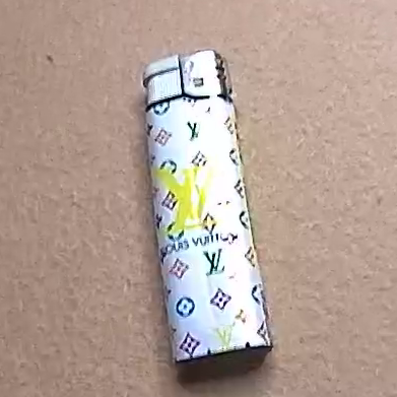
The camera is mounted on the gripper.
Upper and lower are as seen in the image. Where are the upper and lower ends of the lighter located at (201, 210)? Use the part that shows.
(180, 53) and (225, 367)

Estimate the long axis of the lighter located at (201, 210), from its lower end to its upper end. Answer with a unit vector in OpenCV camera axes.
x=-0.13, y=-0.89, z=0.43

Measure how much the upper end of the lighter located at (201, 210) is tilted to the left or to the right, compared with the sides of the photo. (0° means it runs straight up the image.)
To the left by 8 degrees

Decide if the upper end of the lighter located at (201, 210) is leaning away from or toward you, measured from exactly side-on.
Away from me

